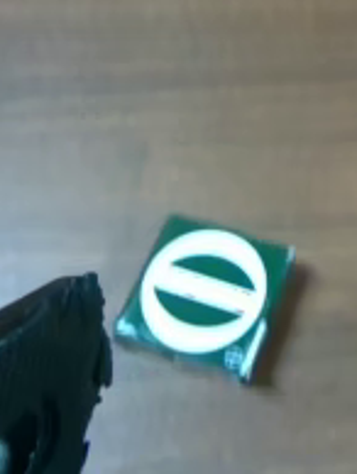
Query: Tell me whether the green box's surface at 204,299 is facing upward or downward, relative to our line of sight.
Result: Up.
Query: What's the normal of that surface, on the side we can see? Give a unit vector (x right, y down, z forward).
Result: x=-0.15, y=-0.36, z=-0.92
